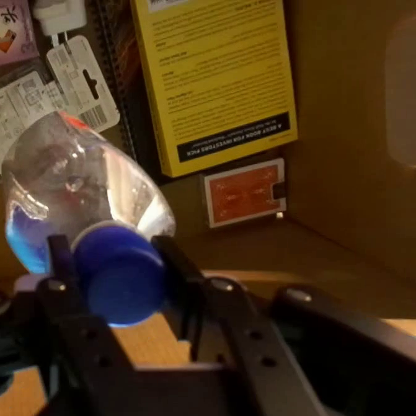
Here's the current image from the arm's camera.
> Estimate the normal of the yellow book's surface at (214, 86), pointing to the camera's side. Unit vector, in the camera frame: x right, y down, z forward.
x=0.37, y=0.28, z=-0.89
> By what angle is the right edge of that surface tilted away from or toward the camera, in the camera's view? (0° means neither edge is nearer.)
22 degrees away.
